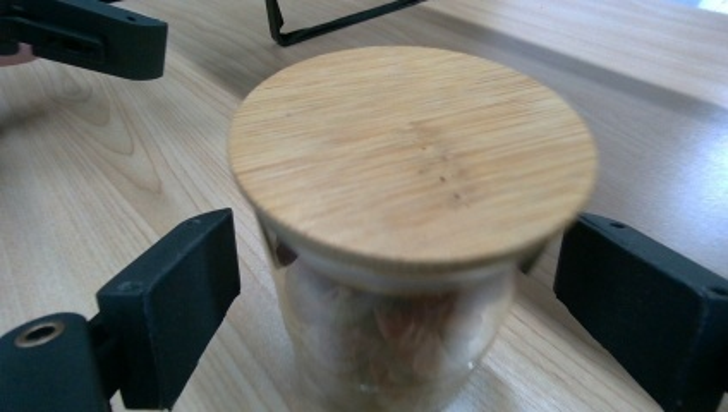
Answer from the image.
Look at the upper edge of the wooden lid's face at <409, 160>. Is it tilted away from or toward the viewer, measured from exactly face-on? Away from the viewer.
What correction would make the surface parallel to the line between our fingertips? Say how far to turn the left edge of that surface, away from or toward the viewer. Turn it toward the viewer by 1 degree.
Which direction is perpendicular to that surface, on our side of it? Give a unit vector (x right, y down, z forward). x=0.00, y=-0.69, z=-0.73
